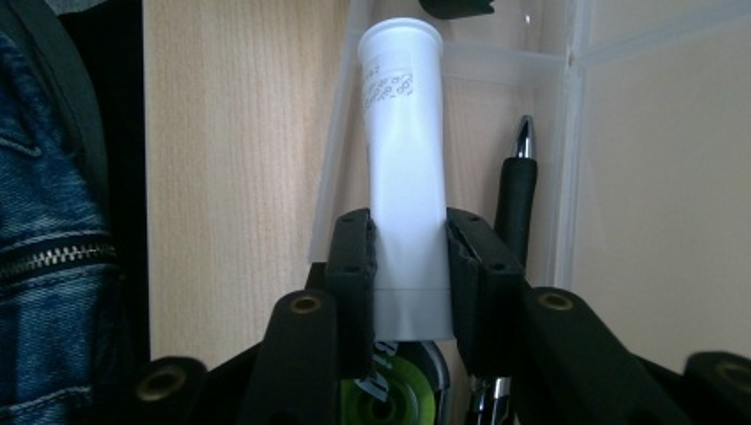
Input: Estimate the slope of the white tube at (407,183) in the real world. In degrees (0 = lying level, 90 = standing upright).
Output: 0°
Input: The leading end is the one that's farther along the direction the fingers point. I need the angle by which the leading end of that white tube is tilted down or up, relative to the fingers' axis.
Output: up by 65°
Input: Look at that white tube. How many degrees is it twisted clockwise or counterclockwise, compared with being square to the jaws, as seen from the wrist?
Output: counterclockwise by 2°
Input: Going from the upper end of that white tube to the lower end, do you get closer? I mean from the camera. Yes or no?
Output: yes
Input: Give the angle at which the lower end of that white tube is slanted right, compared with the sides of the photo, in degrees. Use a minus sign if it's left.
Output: 3
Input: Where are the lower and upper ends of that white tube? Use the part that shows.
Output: (414,340) and (399,17)
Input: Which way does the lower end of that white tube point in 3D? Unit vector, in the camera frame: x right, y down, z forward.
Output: [0.03, 0.99, -0.12]
